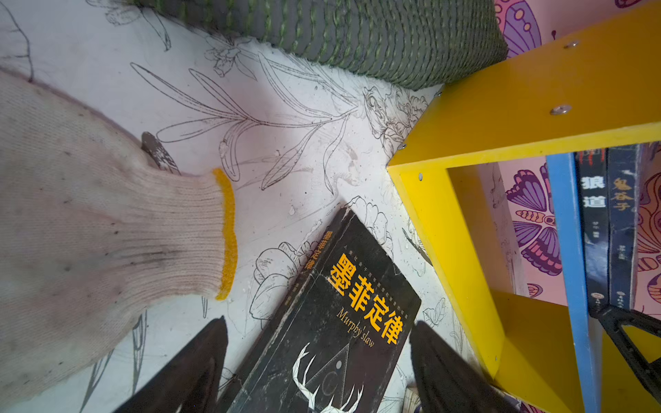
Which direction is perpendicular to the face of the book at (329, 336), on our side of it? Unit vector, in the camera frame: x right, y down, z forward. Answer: x=0.63, y=-0.02, z=-0.78
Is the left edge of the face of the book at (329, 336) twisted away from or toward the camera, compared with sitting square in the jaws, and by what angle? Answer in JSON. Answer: {"direction": "toward", "degrees": 35}
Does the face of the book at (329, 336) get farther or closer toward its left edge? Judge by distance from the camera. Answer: closer
